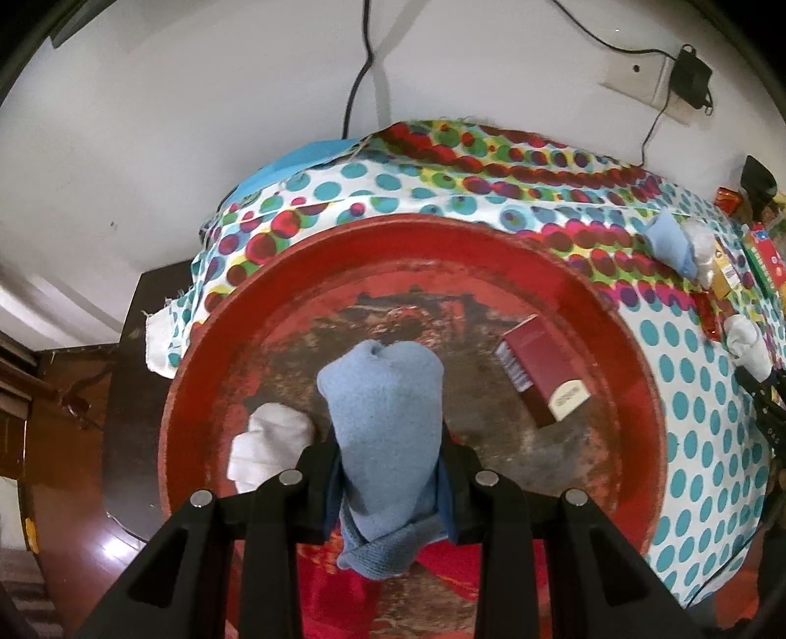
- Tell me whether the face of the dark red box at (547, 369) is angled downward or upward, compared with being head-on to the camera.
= up
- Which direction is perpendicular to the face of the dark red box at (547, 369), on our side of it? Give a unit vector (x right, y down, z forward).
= [-0.09, -0.44, -0.89]
